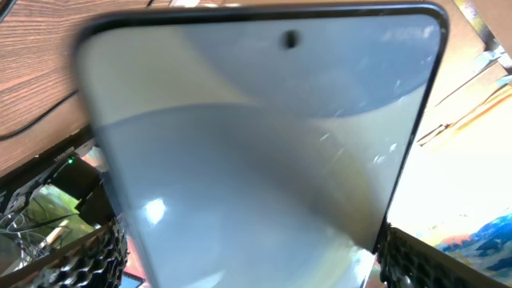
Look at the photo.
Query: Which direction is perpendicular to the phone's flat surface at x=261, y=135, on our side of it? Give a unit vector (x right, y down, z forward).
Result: (0.14, 0.44, -0.89)
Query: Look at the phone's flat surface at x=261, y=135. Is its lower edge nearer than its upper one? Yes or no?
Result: no
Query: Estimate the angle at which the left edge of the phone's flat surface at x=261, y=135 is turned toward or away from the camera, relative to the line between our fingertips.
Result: toward the camera by 9°
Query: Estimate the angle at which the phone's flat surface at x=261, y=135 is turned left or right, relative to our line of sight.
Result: right by 10°
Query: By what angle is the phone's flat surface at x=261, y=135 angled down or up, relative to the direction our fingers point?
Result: 0°
